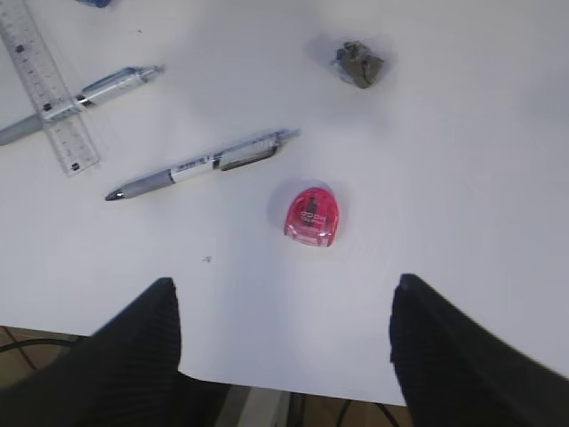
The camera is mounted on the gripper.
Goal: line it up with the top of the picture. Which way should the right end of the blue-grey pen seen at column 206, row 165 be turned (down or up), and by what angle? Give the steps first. Ends: right column 300, row 136; left column 105, row 196
Result: Turn it 17 degrees down.
